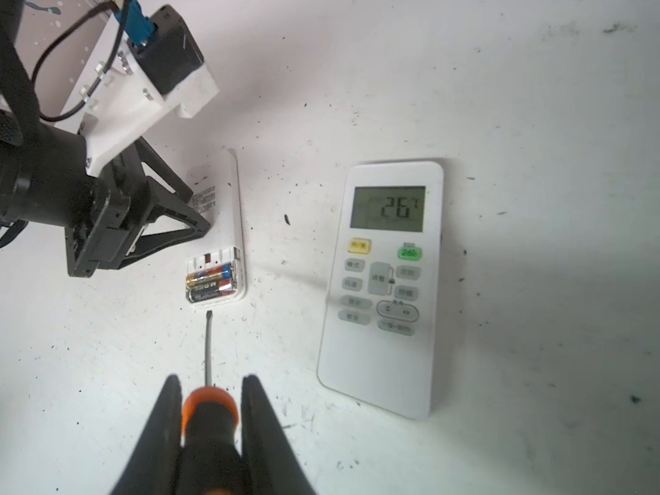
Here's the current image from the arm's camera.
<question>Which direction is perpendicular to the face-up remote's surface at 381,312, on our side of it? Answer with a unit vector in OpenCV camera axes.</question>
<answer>(-0.28, -0.31, -0.91)</answer>
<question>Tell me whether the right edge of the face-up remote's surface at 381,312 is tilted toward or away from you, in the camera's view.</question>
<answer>Toward</answer>
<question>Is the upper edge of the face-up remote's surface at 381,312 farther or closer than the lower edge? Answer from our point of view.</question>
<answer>Farther</answer>
